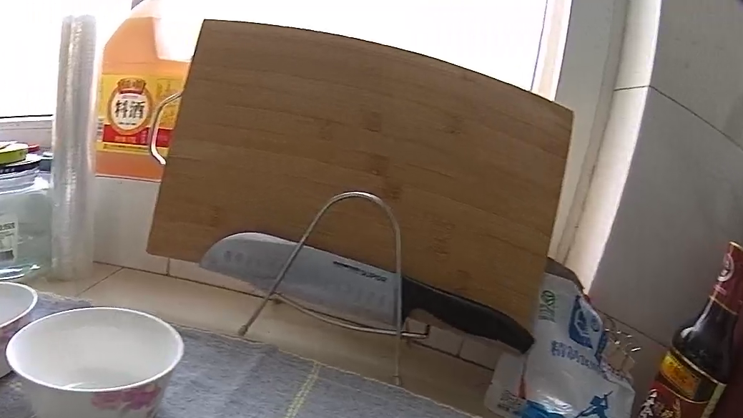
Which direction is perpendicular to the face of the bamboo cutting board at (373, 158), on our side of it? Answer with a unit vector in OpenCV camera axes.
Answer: x=0.04, y=-0.16, z=-0.99
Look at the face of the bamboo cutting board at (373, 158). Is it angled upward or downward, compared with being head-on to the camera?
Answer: up
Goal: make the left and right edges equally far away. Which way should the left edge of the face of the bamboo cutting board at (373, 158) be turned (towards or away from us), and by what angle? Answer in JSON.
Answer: {"turn": "away", "degrees": 3}
